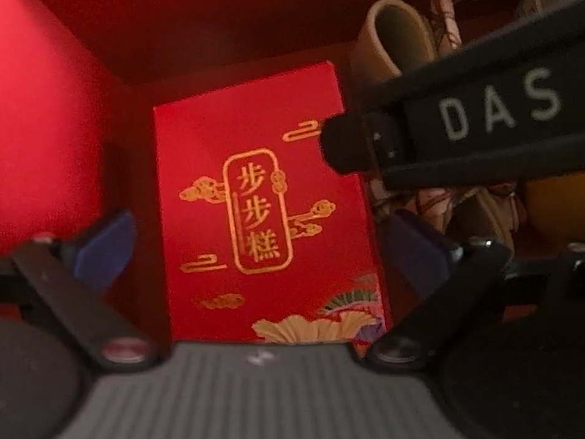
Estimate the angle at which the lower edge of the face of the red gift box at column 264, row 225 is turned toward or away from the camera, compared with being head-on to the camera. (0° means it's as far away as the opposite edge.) toward by 6°
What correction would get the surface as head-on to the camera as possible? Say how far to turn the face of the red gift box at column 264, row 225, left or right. turn it right by 14°
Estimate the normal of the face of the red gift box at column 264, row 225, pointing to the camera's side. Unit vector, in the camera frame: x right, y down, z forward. [-0.18, -0.11, -0.98]
